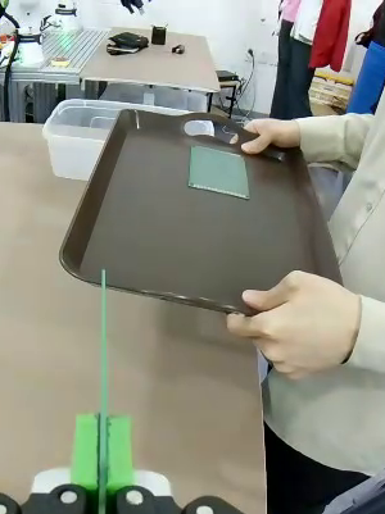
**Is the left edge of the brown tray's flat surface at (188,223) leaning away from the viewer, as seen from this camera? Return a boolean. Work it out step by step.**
Normal (right, down, forward): [0.23, -0.72, -0.65]
Result: False

